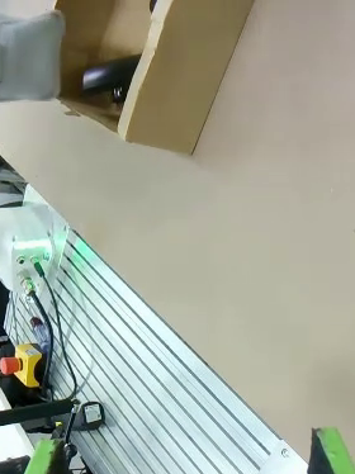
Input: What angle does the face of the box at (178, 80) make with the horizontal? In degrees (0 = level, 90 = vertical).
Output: 89°.
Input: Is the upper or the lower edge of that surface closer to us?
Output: Upper.
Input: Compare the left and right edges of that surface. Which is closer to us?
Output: Left.
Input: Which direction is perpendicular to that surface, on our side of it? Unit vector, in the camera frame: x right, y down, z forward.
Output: [0.58, 0.48, -0.65]
